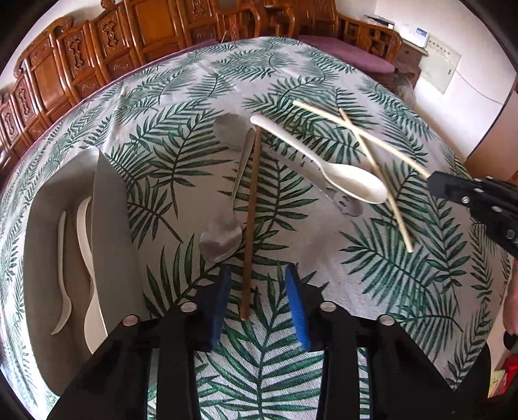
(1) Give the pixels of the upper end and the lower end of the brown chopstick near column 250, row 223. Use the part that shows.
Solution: column 259, row 126 and column 243, row 320
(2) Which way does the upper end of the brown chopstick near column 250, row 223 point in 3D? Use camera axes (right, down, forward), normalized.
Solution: (0.06, -0.89, 0.45)
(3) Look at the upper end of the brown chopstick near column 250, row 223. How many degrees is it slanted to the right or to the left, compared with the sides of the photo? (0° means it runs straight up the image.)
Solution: 5 degrees right
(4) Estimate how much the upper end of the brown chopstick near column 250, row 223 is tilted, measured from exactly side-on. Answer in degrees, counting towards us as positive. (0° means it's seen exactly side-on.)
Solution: -30
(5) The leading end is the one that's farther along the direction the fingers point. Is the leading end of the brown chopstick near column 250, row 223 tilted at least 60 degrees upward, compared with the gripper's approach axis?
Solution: No
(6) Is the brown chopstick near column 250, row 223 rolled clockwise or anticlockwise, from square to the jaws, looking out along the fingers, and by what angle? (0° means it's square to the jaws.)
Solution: 4 degrees clockwise
